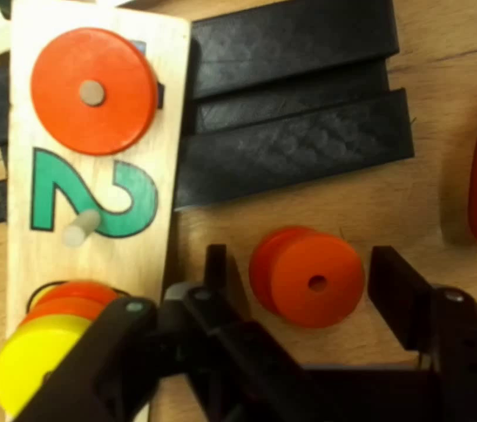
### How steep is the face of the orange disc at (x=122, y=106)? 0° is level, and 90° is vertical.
5°

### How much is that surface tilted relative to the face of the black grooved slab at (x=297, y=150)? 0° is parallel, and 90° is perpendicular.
5°

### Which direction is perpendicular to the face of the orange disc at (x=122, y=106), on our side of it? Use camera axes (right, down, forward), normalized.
[0.14, 0.21, -0.97]

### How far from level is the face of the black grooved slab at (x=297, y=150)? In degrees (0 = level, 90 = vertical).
1°

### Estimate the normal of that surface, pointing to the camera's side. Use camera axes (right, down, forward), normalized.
[0.07, 0.16, -0.99]

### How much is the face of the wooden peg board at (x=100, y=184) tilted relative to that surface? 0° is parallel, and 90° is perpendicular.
6°

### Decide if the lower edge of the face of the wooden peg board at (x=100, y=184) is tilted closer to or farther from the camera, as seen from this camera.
farther

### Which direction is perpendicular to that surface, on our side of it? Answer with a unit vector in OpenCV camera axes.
[0.14, 0.22, -0.97]

